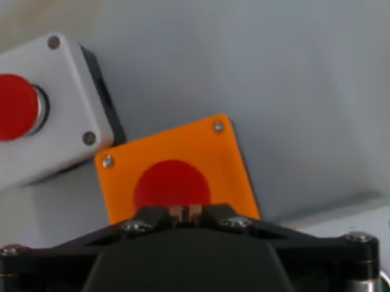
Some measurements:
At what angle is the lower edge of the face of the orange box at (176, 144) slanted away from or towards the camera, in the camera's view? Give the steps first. Normal (right, down, forward): (-0.12, -0.03, -0.99)
Result: towards the camera by 2°
